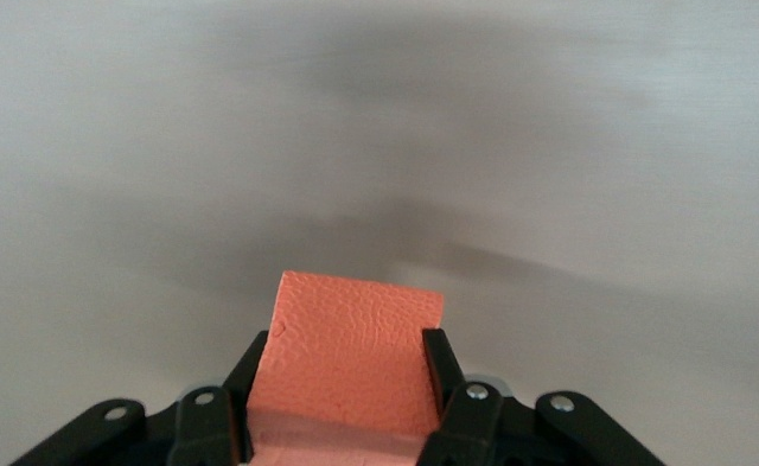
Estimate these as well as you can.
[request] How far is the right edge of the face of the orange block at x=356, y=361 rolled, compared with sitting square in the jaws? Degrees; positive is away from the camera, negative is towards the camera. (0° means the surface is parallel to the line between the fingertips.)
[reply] 6
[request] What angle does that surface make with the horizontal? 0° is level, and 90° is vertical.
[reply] 74 degrees.
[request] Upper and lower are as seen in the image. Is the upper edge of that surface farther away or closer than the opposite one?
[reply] Farther away.
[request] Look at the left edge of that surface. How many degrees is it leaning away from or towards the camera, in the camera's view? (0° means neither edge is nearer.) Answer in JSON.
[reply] {"direction": "towards", "degrees": 4}
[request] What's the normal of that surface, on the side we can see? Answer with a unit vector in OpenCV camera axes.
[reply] [0.09, -0.79, -0.60]
